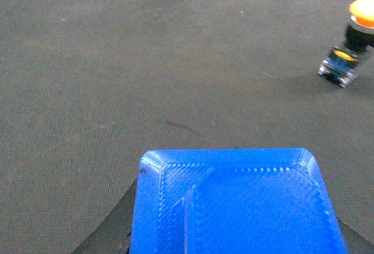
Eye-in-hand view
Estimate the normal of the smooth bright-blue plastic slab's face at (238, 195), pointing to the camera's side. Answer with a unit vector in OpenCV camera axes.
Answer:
x=-0.04, y=-0.53, z=-0.85
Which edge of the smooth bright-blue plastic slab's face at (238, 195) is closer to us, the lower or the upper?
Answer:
lower
